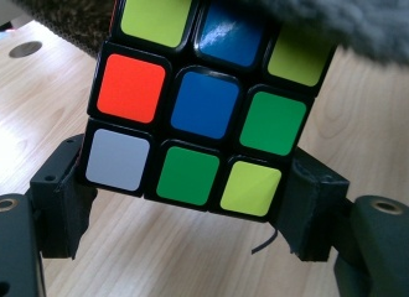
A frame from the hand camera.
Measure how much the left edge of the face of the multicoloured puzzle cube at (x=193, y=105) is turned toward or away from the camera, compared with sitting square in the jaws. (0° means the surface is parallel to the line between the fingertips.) 1° toward
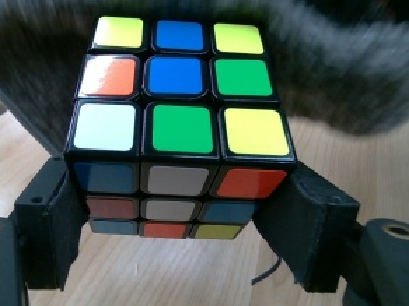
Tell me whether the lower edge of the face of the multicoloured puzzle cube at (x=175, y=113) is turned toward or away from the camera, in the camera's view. Toward
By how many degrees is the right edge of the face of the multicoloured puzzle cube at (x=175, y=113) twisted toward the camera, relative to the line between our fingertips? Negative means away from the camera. 0
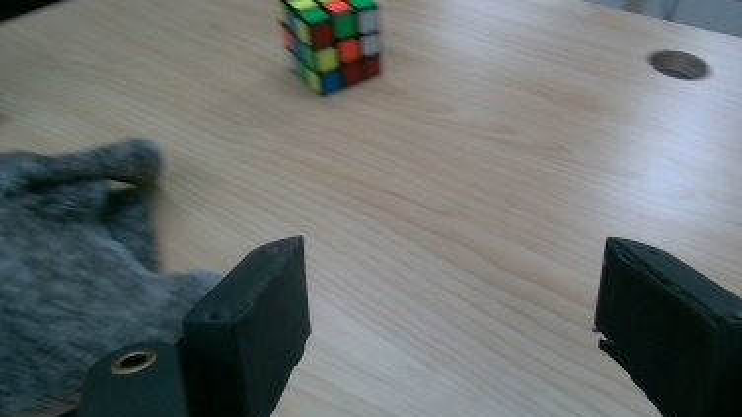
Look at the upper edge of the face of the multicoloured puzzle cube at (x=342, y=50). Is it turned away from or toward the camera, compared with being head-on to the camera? Toward
